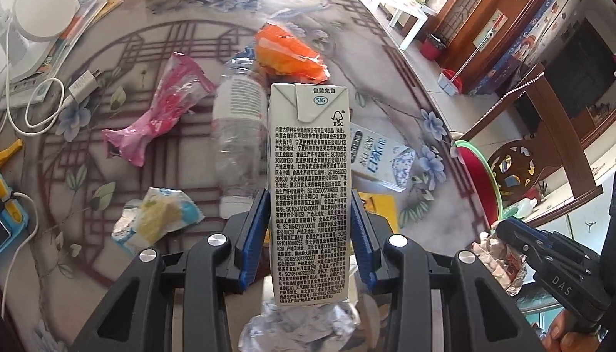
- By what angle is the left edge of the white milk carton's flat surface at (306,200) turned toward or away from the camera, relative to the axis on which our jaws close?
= 10 deg toward
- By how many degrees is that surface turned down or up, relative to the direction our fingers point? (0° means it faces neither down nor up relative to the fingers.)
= 22 deg up
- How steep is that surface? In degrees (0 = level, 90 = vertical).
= 27 deg
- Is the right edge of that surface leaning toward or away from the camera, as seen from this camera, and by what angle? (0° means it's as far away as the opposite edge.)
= 10 deg away
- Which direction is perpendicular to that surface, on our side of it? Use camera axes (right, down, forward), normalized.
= [0.18, 0.05, -0.98]
